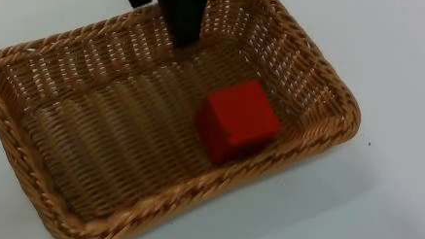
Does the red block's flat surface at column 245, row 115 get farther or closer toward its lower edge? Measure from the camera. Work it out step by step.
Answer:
Normal (right, down, forward): [0.24, -0.51, -0.82]
Result: Closer.
